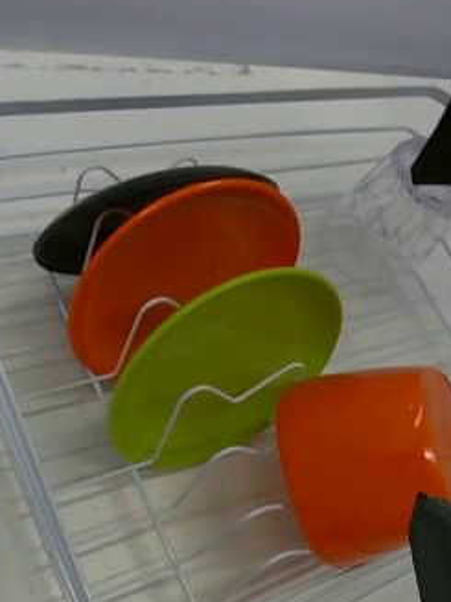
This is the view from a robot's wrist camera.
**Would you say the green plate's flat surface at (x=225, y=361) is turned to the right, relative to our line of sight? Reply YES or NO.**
YES

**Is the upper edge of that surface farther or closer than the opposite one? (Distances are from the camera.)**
closer

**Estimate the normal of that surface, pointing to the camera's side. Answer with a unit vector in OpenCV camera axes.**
[0.52, 0.59, -0.62]

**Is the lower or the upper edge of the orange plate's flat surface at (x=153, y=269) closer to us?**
the upper edge

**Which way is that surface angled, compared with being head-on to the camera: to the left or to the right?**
to the right

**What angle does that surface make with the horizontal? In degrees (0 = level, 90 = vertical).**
74°

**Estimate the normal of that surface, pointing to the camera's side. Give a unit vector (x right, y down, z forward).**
[0.50, 0.65, -0.57]

